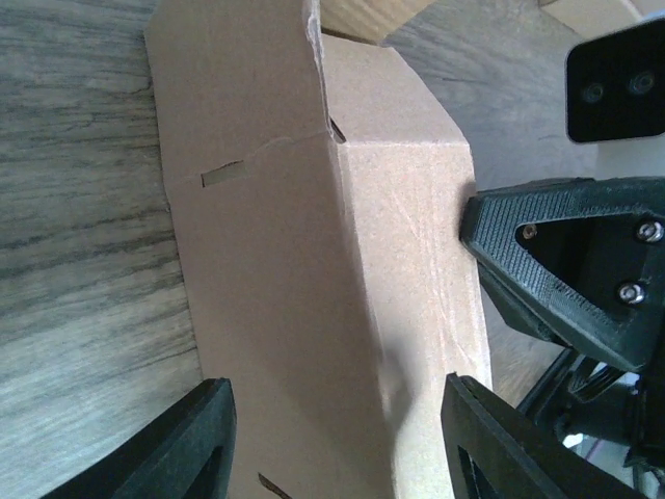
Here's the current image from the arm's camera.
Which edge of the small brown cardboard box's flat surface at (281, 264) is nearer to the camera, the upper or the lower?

the upper edge

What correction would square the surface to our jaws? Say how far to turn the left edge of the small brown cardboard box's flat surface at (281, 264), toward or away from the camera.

turn it 45° toward the camera

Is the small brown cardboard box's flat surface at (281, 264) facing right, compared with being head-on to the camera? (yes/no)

no

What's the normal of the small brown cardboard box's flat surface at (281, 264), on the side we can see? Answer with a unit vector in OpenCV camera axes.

x=-0.72, y=0.18, z=-0.68

